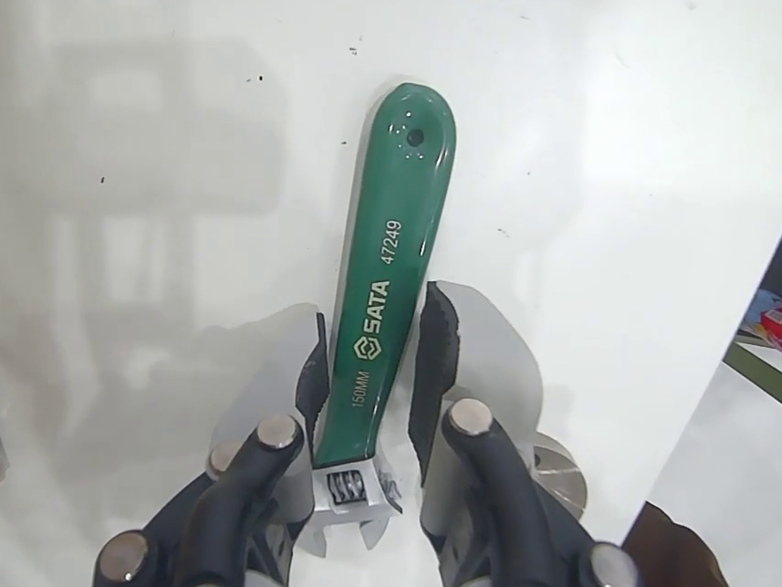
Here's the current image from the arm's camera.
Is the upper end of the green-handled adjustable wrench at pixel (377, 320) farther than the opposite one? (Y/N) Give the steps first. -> Ends: upper (420, 85); lower (331, 555)
Axis, lower to upper (right, down, forward): (0.18, -0.92, -0.35)
Result: N
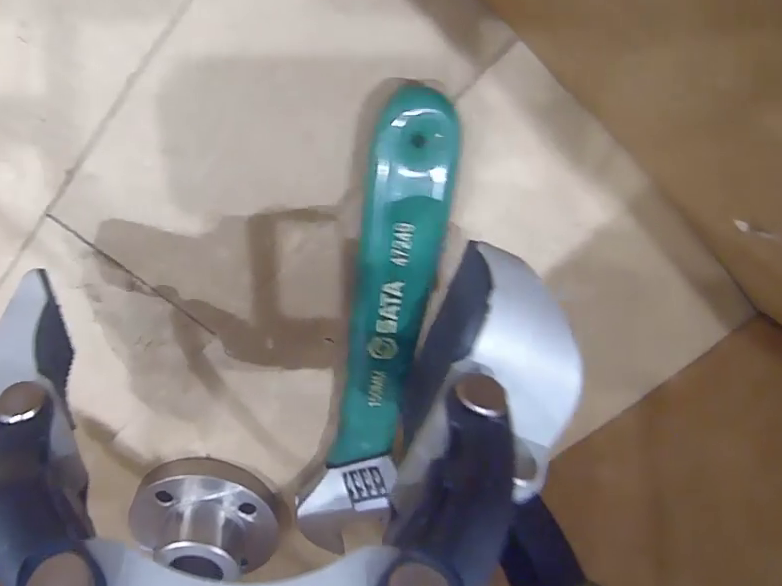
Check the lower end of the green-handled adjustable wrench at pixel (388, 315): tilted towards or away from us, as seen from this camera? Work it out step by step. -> Ends: lower (342, 554); upper (426, 85)
Axis, upper to lower (right, down, forward): (-0.16, 0.89, 0.43)
Result: away from us
